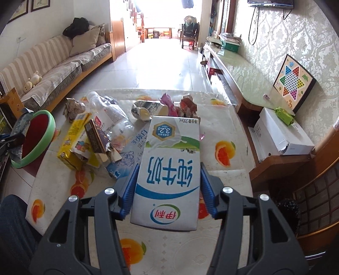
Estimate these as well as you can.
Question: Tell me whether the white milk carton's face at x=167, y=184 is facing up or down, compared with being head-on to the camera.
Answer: up

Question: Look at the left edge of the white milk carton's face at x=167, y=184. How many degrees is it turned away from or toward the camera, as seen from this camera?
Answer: away from the camera by 4 deg

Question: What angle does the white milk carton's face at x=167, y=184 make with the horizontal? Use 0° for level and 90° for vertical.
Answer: 6 deg

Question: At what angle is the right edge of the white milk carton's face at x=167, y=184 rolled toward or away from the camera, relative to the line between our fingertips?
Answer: toward the camera by 3 deg

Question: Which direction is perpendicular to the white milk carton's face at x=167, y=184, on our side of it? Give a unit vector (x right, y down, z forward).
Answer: x=-0.05, y=-0.57, z=-0.82

